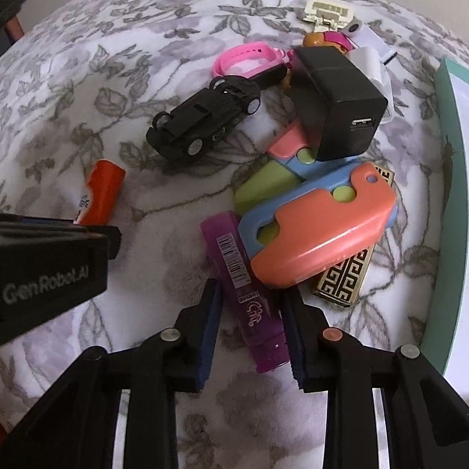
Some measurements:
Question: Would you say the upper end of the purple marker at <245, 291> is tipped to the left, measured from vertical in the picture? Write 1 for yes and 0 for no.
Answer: 1

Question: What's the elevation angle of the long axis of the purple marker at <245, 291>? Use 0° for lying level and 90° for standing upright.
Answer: 2°

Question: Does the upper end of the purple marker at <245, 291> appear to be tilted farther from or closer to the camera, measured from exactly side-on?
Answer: farther from the camera

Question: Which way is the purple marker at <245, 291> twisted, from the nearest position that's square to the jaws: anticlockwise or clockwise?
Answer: anticlockwise

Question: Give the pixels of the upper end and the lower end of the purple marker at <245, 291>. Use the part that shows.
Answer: <213, 215> and <278, 366>

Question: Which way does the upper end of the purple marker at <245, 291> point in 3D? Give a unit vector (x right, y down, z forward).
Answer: x=-0.37, y=-0.86, z=0.35

